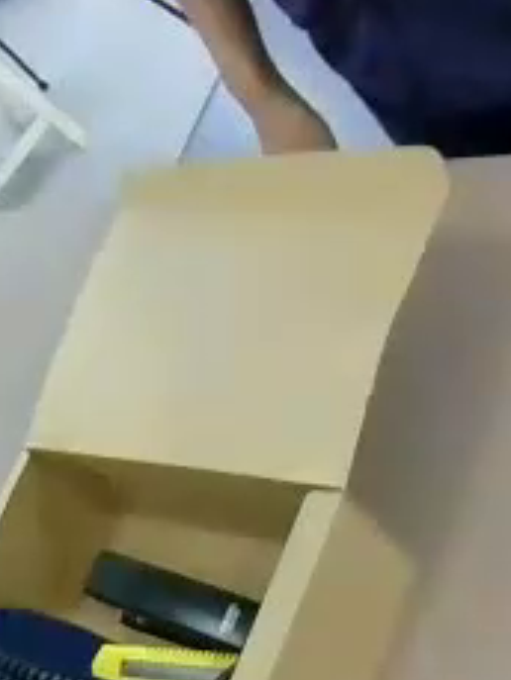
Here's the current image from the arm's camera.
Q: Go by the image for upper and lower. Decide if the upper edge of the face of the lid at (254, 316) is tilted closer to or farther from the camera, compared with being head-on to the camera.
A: farther
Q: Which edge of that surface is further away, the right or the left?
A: the left edge
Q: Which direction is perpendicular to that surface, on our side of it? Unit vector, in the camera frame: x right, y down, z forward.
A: (-0.52, -0.53, -0.67)
